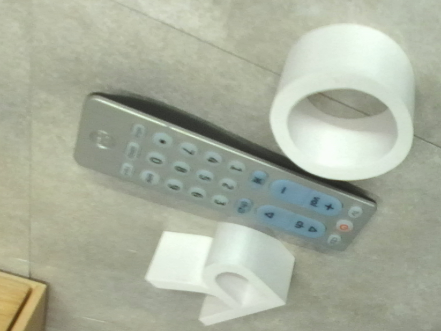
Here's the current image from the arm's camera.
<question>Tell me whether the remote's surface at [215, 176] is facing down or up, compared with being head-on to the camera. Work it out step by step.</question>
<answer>Normal (right, down, forward): (-0.17, 0.67, -0.72)
Result: down</answer>
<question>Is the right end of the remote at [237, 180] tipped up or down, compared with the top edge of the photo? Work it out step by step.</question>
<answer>Ends: right [367, 230]; left [79, 118]
Result: down</answer>
